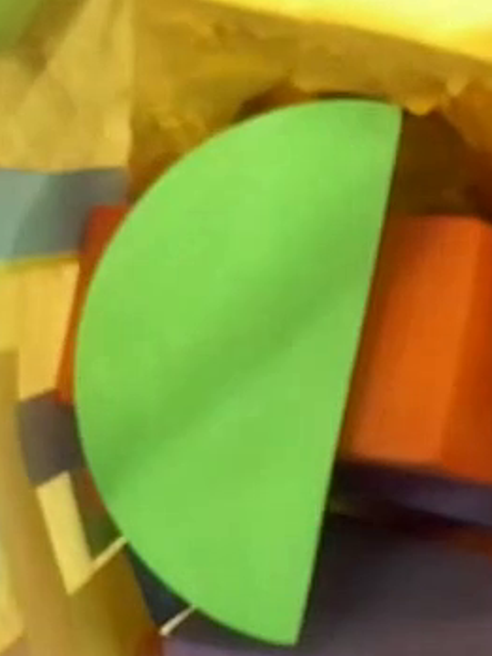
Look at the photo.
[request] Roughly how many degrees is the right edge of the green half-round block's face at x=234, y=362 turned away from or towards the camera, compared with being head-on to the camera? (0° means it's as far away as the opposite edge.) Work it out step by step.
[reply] Normal (right, down, forward): (0.13, -0.07, -0.99)
Result: away by 7°
